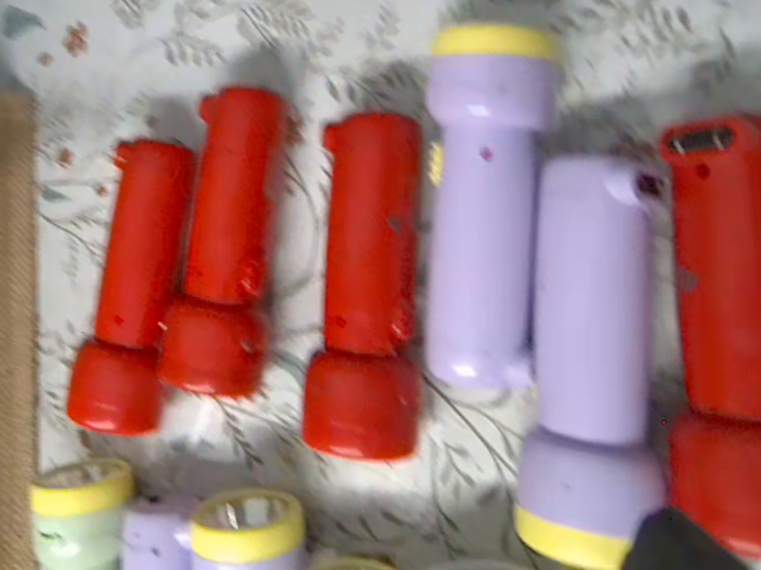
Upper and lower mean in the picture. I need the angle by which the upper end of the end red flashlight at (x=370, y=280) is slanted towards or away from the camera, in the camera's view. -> Away from the camera by 1 degree.
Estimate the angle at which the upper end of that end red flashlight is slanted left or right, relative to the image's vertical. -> Right by 4 degrees.
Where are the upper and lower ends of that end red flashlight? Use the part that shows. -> (x=380, y=113) and (x=358, y=459)
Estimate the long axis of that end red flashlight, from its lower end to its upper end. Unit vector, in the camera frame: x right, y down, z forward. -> (0.08, -1.00, 0.02)
